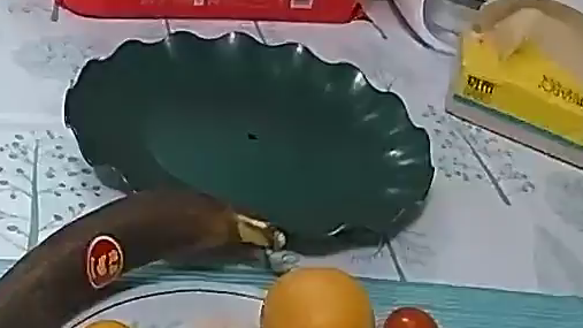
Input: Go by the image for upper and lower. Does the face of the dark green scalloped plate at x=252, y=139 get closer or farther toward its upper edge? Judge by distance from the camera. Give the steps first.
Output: Normal (right, down, forward): x=0.20, y=-0.79, z=-0.57
Result: farther
